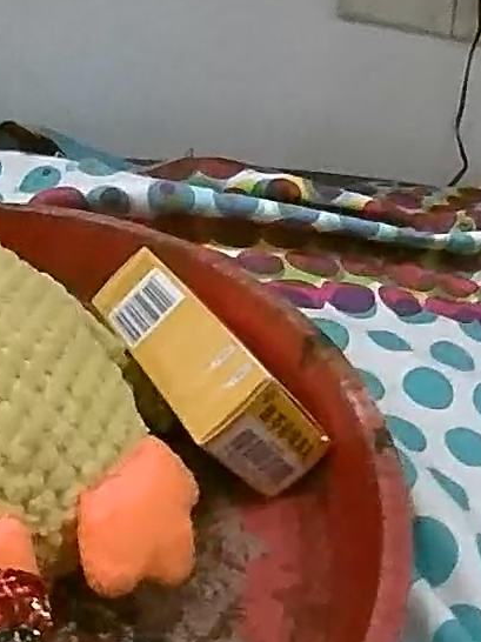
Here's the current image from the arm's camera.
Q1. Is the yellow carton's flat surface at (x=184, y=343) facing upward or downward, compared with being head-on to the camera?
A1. up

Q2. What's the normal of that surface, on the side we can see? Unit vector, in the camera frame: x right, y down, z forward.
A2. [-0.43, -0.50, -0.75]

